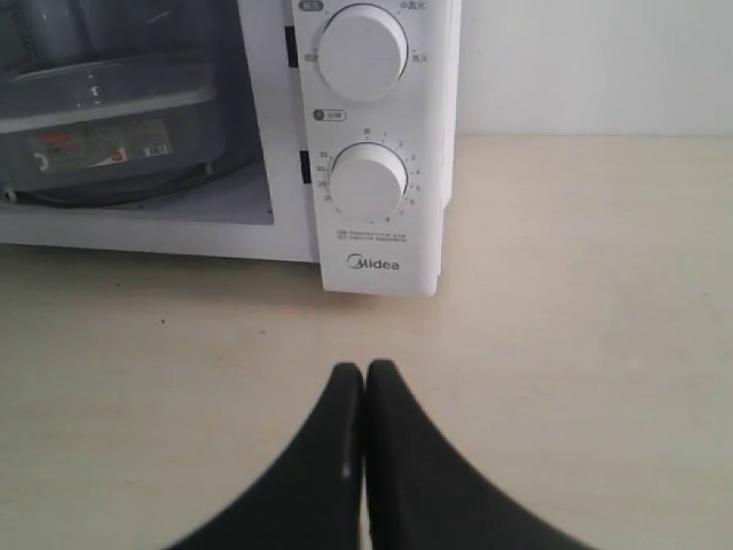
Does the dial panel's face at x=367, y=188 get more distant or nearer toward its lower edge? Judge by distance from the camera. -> More distant
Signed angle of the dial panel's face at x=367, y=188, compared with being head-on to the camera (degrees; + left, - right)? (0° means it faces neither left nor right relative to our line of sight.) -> 18
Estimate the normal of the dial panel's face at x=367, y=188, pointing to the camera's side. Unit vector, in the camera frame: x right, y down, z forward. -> x=-0.26, y=0.61, z=-0.75
